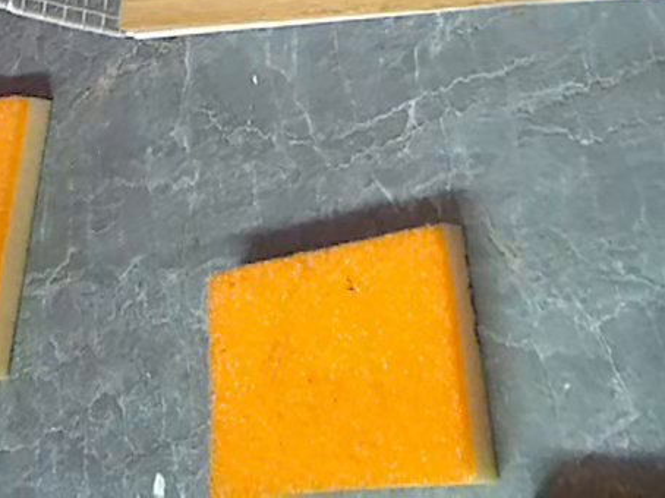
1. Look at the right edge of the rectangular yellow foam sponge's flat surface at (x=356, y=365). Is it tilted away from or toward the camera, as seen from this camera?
Toward the camera
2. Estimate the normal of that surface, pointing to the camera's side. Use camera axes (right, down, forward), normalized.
[-0.62, -0.02, -0.78]
